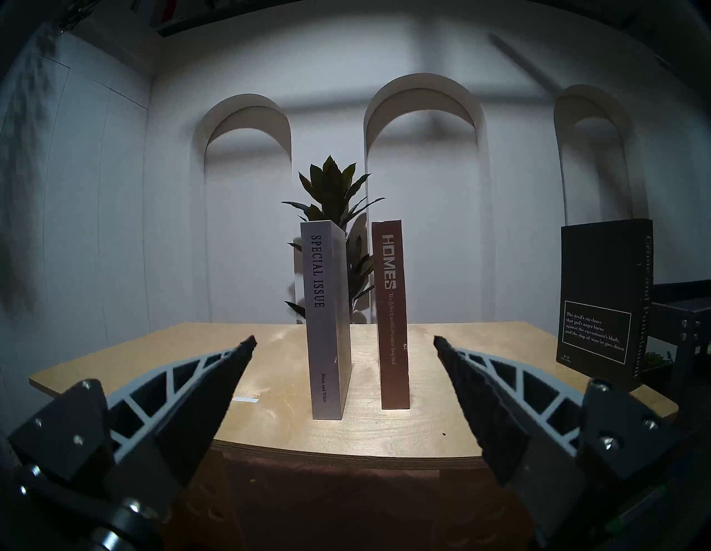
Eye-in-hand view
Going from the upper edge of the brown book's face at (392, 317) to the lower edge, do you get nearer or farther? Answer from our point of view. Farther
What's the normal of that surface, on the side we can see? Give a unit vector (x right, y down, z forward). [-0.08, 0.07, -0.99]
